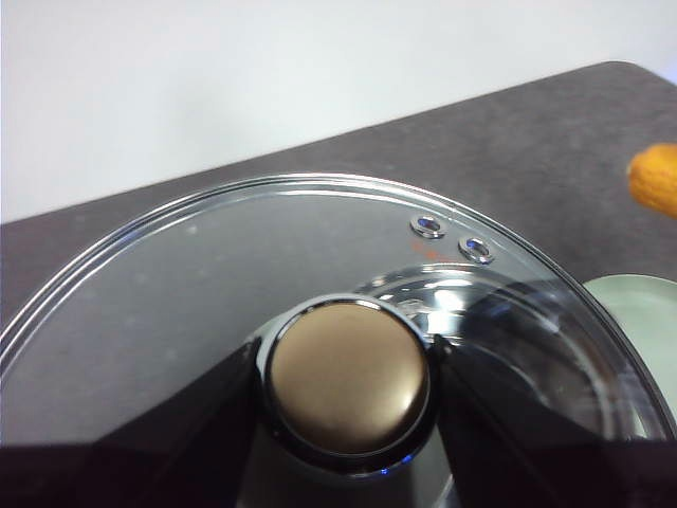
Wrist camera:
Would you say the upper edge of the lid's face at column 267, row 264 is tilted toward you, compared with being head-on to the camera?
Nope.

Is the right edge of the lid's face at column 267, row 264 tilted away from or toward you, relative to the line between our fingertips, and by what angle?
5 degrees away from me.

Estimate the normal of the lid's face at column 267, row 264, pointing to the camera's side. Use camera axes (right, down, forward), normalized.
x=0.06, y=-0.56, z=-0.82

